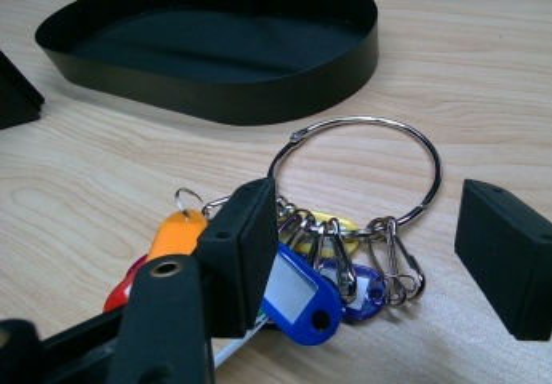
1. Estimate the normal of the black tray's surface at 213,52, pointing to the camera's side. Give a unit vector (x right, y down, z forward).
[-0.23, -0.65, -0.73]
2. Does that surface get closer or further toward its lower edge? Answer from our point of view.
Closer
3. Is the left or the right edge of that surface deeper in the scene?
Left
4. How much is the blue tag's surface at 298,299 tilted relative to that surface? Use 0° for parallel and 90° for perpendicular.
23°
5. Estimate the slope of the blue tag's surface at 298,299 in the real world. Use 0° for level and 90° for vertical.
23°
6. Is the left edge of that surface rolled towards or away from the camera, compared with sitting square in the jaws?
Away
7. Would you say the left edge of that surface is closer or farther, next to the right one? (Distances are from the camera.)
Farther
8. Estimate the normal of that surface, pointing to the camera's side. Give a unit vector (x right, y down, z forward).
[-0.36, -0.31, -0.88]
